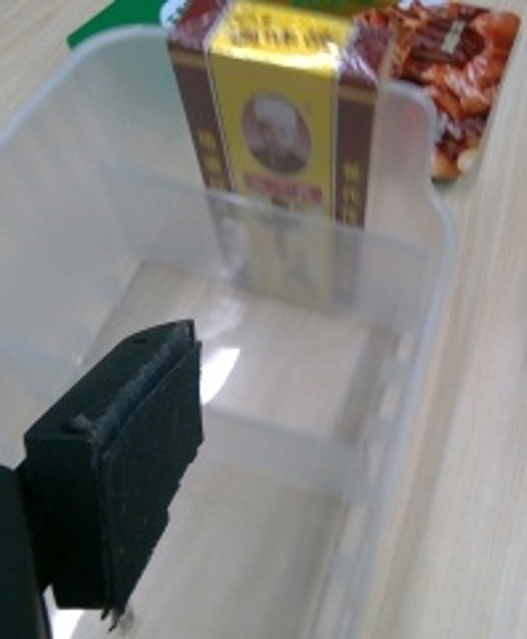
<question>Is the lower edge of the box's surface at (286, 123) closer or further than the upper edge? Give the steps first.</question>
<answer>Normal (right, down, forward): x=-0.33, y=0.81, z=-0.48
Result: further</answer>
